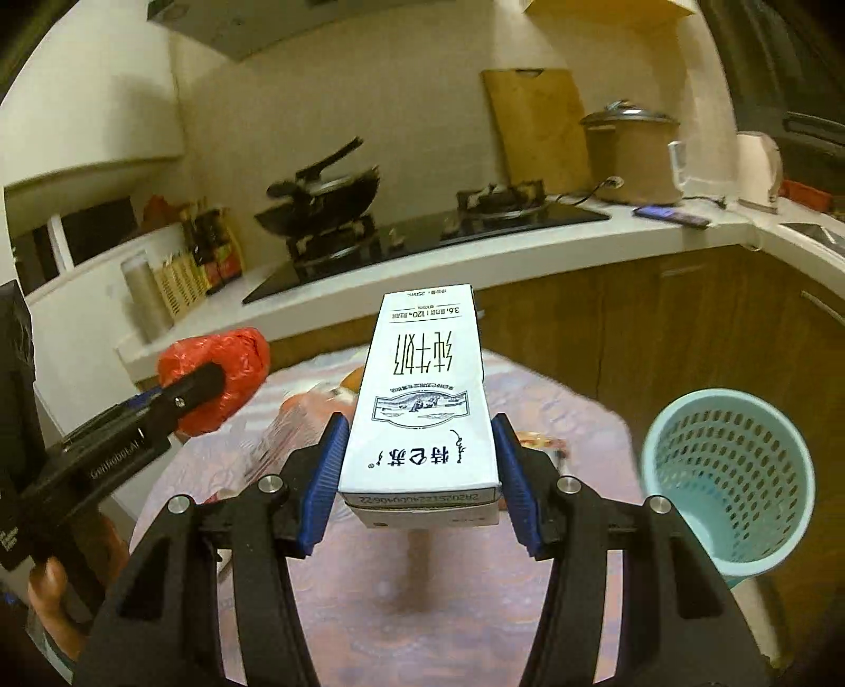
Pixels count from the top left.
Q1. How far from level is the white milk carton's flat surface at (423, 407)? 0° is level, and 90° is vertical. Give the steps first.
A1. Normal (right, down, forward): (-0.12, -0.77, -0.63)
Up: (-0.21, -0.83, -0.52)
Result: 9°.

